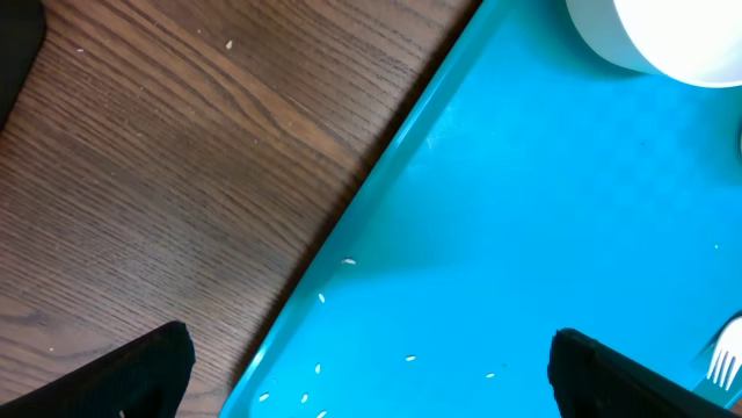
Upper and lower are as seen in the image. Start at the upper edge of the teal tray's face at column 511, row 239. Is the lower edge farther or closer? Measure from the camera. farther
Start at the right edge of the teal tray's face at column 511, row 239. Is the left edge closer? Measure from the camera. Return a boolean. true
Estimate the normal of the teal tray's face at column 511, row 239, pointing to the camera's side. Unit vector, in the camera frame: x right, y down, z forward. (0.13, 0.28, -0.95)
